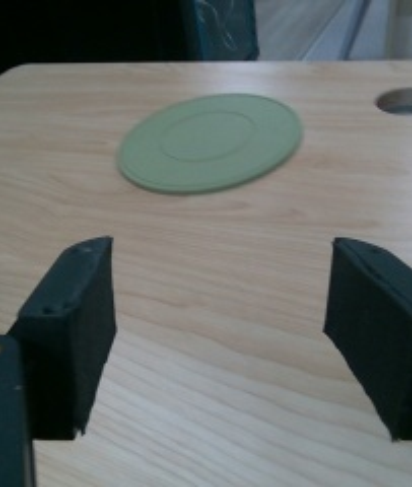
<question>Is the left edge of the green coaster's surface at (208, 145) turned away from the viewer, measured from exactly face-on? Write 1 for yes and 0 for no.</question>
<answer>1</answer>
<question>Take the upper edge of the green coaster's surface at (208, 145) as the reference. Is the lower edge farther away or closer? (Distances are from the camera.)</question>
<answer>Closer.</answer>
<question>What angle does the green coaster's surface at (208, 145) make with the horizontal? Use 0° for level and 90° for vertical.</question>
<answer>0 degrees.</answer>
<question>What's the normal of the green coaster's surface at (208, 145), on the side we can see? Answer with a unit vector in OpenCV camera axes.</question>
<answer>x=-0.17, y=-0.72, z=-0.67</answer>
